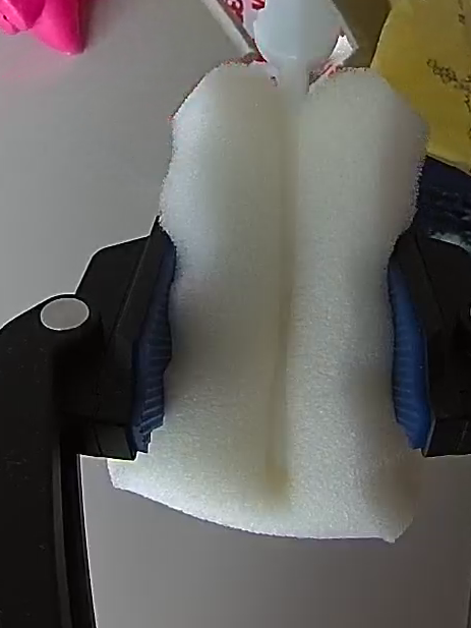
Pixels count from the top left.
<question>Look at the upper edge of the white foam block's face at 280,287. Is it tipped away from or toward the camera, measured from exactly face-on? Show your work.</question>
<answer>Normal (right, down, forward): (0.02, -0.15, -0.99)
Result: Away from the camera.</answer>
